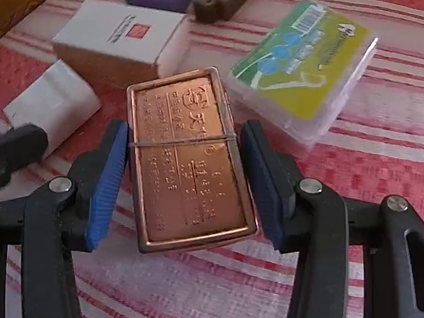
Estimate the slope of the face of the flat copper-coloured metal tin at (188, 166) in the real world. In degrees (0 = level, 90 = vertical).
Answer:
4°
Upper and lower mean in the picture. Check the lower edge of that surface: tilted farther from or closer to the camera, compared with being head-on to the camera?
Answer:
closer to the camera
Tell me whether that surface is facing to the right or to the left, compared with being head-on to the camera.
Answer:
to the left
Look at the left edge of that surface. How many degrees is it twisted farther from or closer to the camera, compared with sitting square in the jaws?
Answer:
farther from the camera by 10°
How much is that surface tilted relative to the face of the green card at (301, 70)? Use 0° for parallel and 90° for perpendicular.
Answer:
2°
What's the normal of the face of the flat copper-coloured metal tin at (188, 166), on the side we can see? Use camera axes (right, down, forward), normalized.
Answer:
x=-0.09, y=-0.32, z=-0.94
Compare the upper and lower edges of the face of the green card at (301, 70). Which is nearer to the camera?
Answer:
the lower edge
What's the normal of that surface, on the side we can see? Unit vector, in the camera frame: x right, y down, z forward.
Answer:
x=-0.08, y=-0.36, z=-0.93
